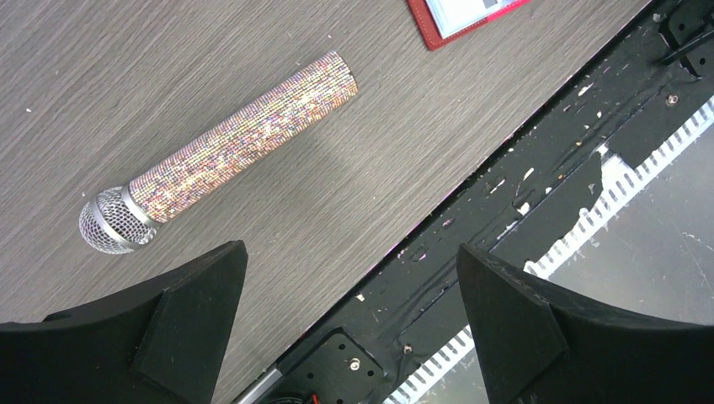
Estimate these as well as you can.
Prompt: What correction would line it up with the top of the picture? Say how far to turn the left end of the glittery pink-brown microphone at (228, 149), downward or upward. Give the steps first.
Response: Ends: left (90, 245); right (347, 66)
Result: turn it 35 degrees up

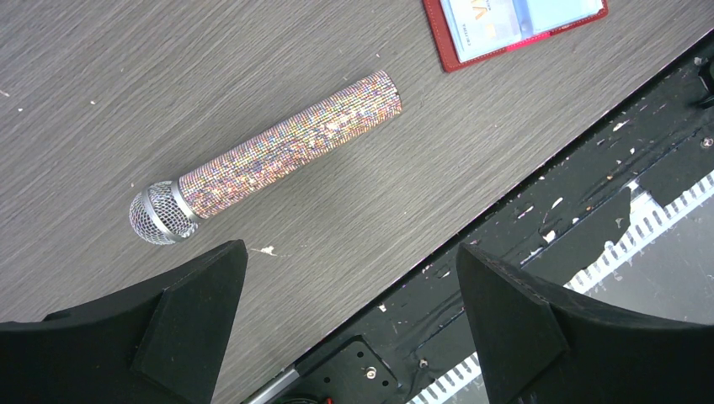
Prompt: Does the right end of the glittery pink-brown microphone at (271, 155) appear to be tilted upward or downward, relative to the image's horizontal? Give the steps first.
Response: Ends: right (395, 87); left (135, 230)
Result: up

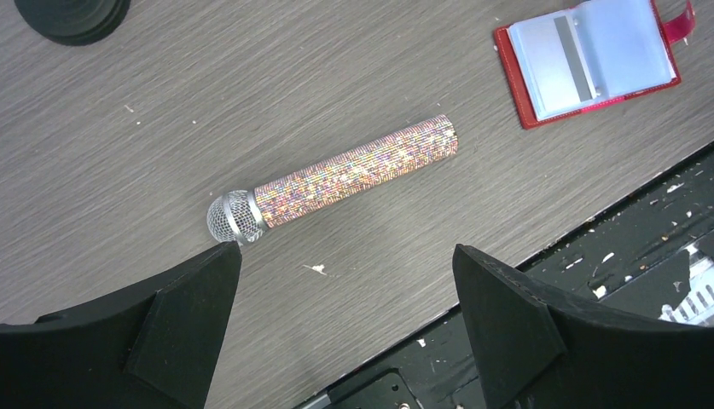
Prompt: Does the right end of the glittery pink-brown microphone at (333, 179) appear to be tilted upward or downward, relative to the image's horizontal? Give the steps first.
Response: Ends: right (453, 128); left (210, 232)
Result: up

